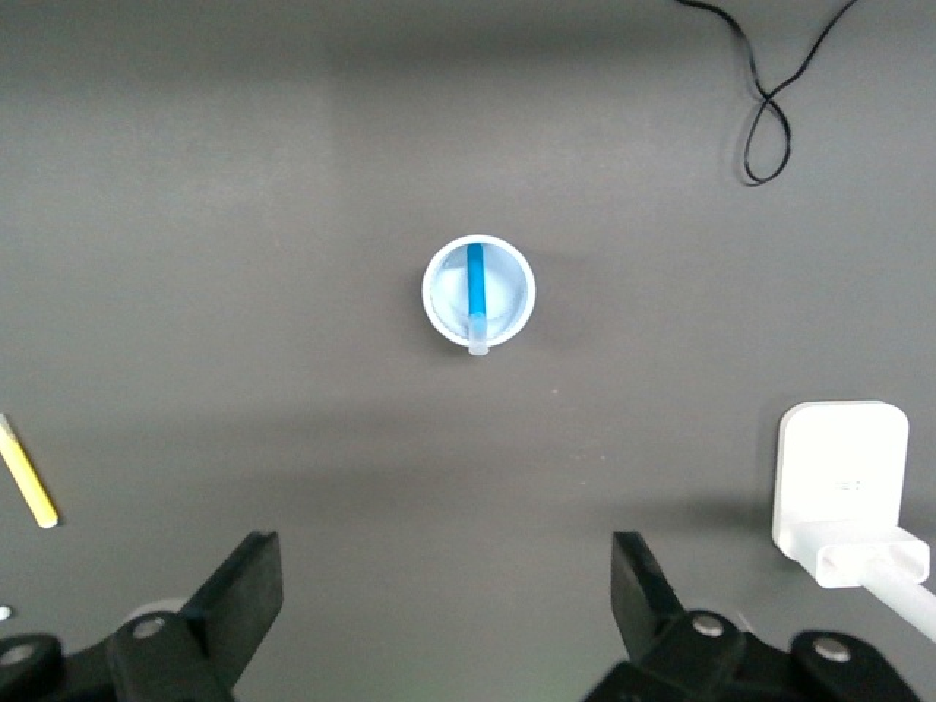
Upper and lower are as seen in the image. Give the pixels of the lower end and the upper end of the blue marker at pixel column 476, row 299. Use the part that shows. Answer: column 478, row 354 and column 474, row 243
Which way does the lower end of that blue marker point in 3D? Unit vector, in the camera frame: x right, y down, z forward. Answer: x=0.02, y=0.84, z=-0.55
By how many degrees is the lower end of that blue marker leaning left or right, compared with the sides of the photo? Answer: 2° right.
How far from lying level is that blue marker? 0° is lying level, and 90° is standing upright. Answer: 44°.
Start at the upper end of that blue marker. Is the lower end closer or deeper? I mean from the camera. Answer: Closer.
